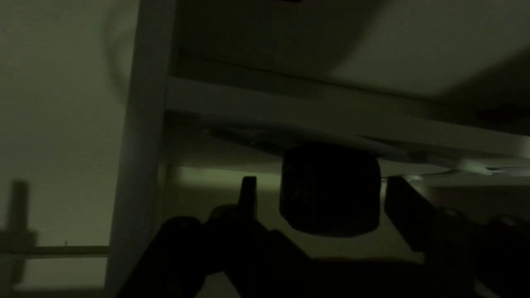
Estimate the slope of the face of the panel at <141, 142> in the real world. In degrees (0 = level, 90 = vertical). 90°
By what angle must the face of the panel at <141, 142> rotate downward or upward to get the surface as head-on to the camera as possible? turn it down by 7°
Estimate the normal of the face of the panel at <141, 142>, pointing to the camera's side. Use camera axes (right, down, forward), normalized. [0.29, -0.10, -0.95]
